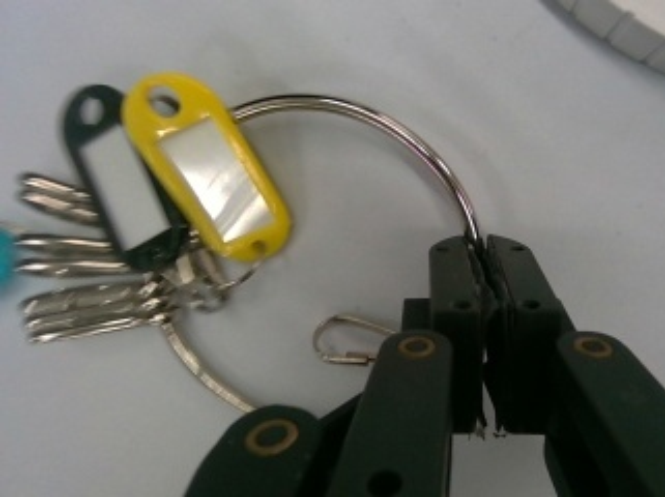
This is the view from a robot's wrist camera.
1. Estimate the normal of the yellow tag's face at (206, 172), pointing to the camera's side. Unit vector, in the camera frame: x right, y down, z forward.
[0.00, 0.23, -0.97]
